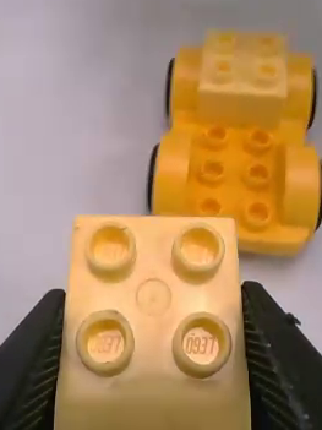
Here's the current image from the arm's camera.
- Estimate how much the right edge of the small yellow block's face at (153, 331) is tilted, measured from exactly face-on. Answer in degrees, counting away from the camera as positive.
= -1
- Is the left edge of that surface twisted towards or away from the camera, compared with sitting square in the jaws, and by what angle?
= 0°
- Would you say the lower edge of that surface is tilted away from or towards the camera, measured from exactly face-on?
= towards
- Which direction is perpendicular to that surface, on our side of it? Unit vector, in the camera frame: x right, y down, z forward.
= x=0.00, y=-0.44, z=-0.90
